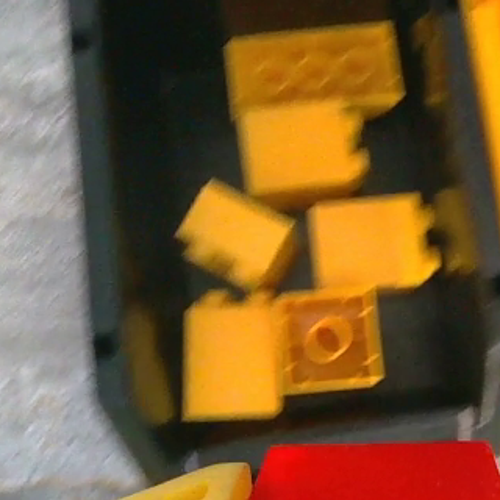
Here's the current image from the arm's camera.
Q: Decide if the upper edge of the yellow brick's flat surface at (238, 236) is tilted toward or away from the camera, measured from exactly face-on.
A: Away from the camera.
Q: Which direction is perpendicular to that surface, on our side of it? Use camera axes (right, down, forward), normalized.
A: x=-0.11, y=-0.19, z=-0.98
